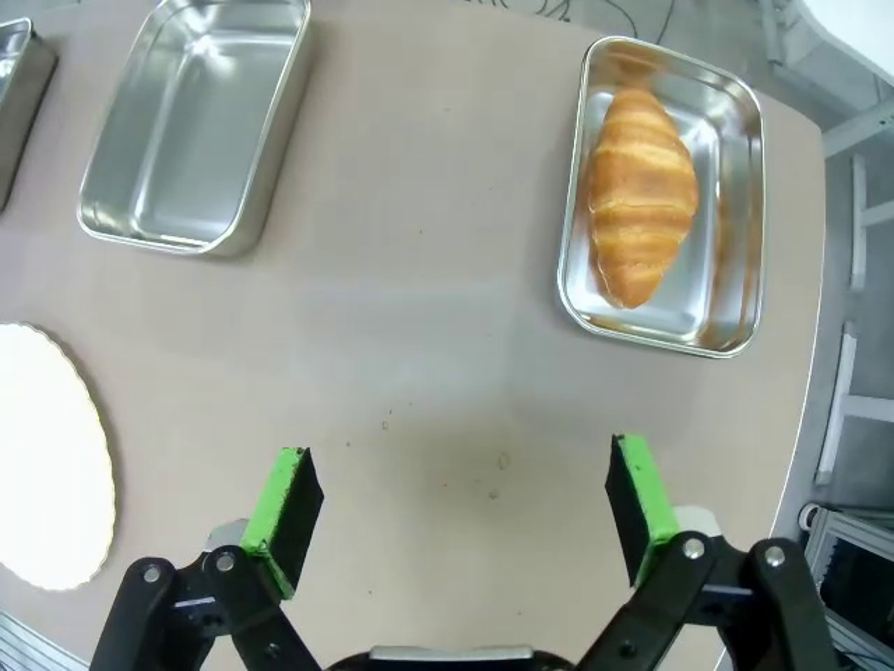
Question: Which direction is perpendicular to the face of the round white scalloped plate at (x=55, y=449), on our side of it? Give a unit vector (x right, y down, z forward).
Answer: x=-0.04, y=0.00, z=-1.00

